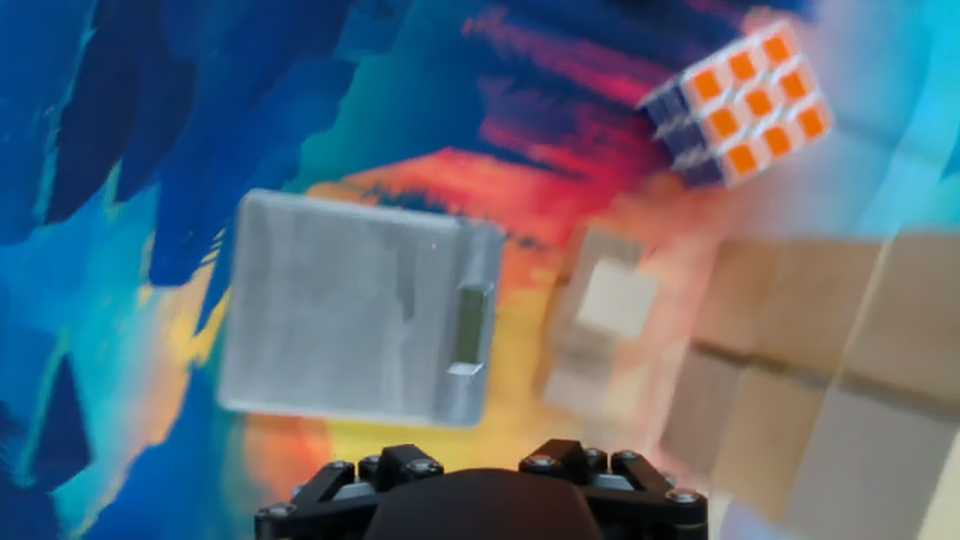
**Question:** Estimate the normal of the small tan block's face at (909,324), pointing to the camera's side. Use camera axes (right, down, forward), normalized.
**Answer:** (-0.93, -0.34, -0.15)

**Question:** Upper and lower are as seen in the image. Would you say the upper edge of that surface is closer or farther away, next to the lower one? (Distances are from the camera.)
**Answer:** farther away

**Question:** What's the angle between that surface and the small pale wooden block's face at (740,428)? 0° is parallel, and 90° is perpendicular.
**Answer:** 3 degrees

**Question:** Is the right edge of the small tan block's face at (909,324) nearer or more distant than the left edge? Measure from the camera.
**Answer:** nearer

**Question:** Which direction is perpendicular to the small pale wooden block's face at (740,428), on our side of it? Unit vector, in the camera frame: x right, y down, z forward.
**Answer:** (-0.95, -0.30, -0.13)

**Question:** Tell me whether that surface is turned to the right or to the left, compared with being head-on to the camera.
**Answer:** left

